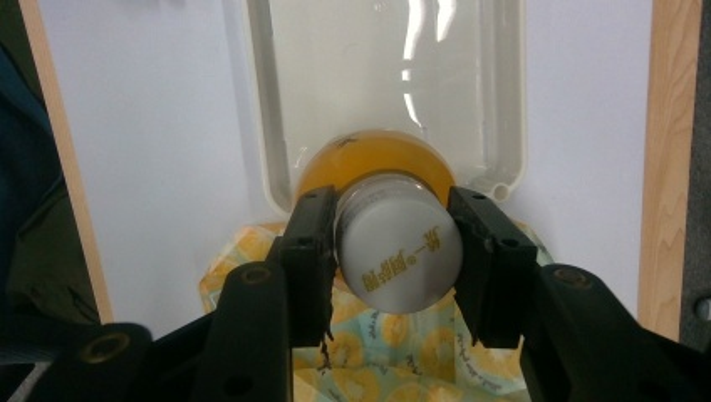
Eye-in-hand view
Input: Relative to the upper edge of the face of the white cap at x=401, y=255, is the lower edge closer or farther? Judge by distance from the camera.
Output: farther
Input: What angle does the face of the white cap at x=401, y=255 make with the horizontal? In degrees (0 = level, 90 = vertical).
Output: 6 degrees
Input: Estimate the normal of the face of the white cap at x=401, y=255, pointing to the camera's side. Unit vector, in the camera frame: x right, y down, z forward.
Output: [0.05, 0.13, -0.99]
